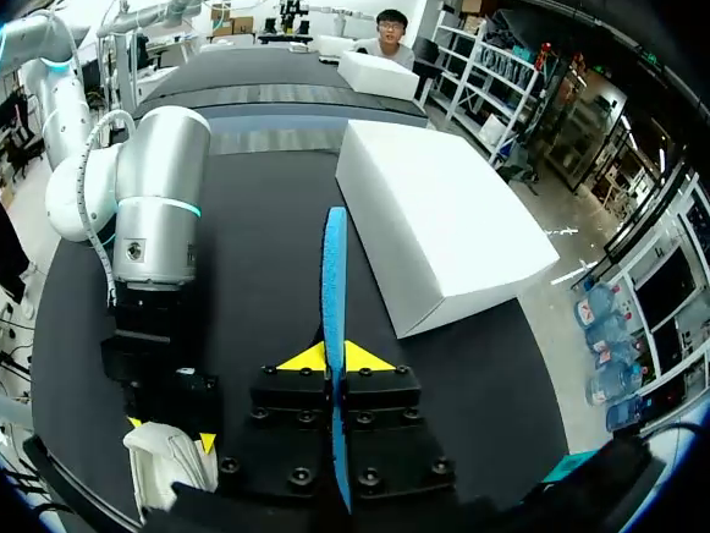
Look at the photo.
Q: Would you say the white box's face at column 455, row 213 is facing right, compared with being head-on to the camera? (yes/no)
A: yes
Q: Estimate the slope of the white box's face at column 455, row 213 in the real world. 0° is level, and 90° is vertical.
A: 0 degrees
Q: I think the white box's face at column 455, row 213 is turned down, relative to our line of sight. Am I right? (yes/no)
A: no
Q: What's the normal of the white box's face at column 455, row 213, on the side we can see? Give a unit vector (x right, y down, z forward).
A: [0.21, -0.55, -0.81]
